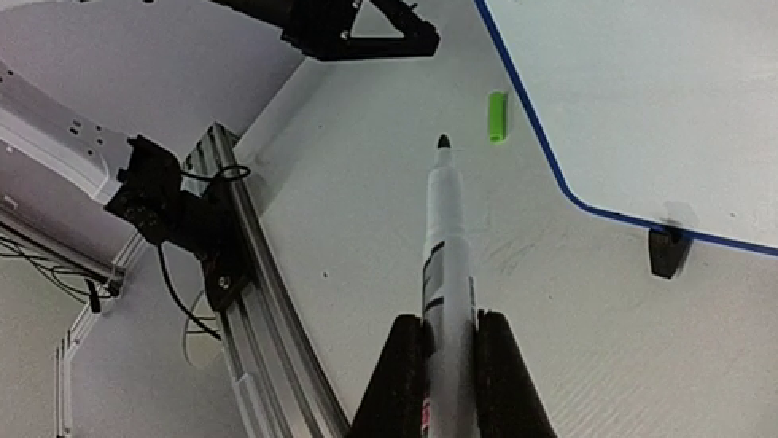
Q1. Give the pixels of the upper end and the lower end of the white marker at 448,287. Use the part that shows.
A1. 443,136 and 453,437

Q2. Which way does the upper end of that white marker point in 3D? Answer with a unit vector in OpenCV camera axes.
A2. [0.06, -0.70, 0.72]

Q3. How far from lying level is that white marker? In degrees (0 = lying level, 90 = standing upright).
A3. 14°.

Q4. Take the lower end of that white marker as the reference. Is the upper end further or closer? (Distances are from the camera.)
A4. Further.

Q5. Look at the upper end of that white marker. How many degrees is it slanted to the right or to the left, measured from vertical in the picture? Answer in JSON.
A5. {"direction": "left", "degrees": 2}

